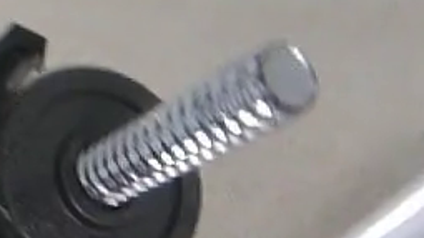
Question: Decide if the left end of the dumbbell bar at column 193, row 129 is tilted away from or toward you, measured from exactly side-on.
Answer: away from me

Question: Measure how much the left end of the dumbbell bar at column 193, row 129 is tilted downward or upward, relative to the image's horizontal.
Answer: downward by 28°

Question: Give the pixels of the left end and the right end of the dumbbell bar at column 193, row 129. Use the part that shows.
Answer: column 82, row 188 and column 312, row 66

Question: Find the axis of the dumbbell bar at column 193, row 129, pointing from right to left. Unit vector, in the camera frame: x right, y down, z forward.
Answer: [-0.67, 0.35, 0.66]

